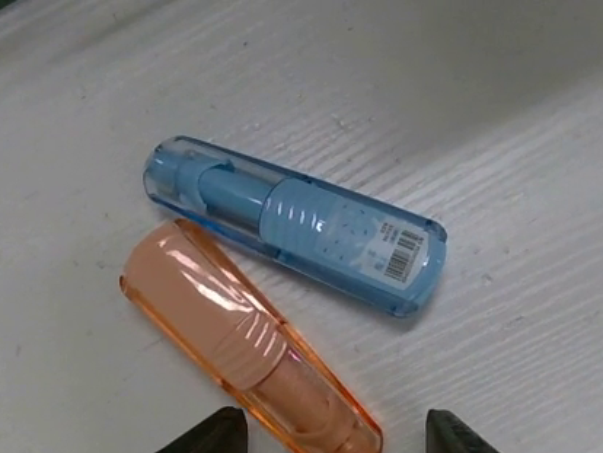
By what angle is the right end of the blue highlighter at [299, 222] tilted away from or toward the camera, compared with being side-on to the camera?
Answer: 17° toward
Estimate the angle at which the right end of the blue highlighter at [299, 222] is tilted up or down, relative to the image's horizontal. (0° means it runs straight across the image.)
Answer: 23° down
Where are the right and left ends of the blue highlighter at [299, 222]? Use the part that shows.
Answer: [437, 281] and [149, 157]
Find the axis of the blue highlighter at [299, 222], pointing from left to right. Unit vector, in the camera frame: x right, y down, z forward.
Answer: [0.89, 0.37, -0.27]
